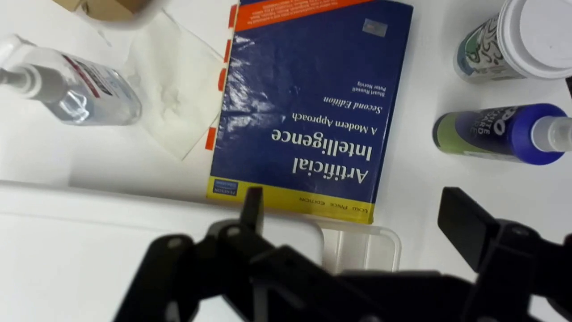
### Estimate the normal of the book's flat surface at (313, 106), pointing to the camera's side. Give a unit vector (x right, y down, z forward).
x=0.03, y=0.05, z=-1.00

